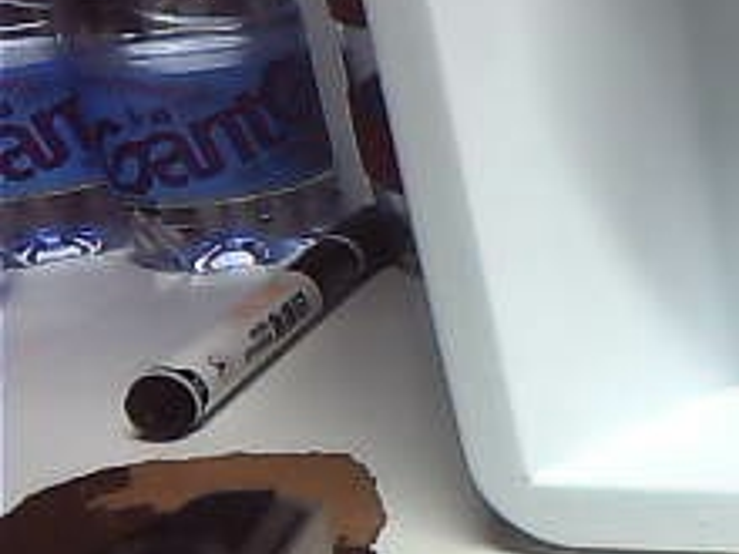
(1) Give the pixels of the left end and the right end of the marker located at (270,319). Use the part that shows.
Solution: (137,430) and (396,215)
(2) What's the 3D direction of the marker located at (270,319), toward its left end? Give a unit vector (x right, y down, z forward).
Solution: (-0.38, 0.37, -0.85)
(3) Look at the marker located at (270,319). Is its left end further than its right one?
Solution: nope
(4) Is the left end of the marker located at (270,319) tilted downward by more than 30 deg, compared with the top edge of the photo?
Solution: yep
